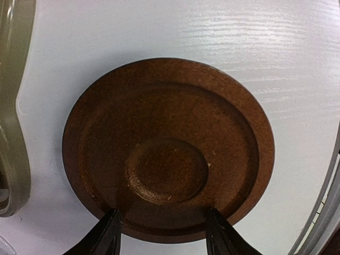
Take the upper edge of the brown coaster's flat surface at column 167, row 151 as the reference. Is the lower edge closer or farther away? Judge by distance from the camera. farther away
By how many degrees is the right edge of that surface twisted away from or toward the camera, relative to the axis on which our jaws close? 3 degrees toward
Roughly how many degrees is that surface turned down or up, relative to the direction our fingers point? 7 degrees up
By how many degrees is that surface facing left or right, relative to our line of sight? 3 degrees left
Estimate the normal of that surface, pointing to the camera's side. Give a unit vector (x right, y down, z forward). x=-0.03, y=0.33, z=-0.95
